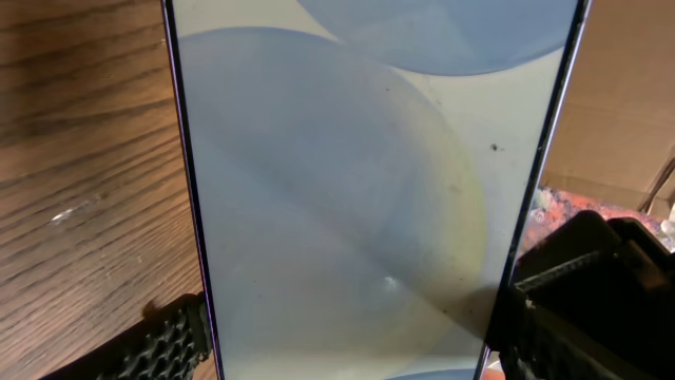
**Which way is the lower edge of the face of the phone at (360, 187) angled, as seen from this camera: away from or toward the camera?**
Away from the camera.

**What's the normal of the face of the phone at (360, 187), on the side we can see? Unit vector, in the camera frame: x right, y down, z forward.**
x=-0.01, y=0.43, z=-0.90

